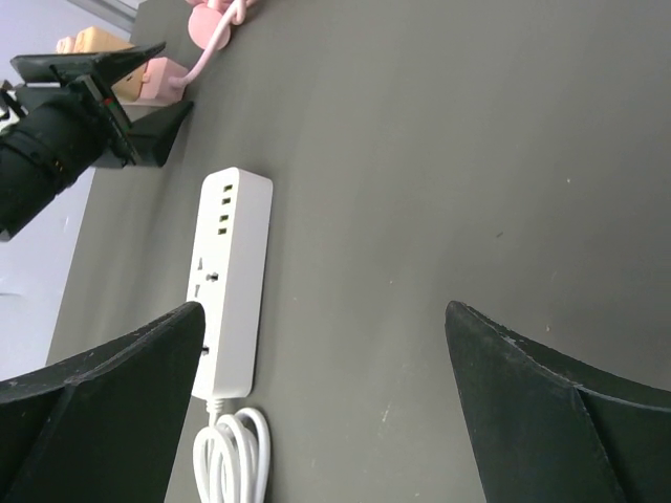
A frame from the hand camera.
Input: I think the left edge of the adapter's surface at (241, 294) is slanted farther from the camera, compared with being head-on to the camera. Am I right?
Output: No
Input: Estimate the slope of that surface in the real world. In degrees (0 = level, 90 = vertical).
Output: 87 deg
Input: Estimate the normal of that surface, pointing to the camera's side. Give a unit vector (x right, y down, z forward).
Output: (0.70, -0.06, -0.71)
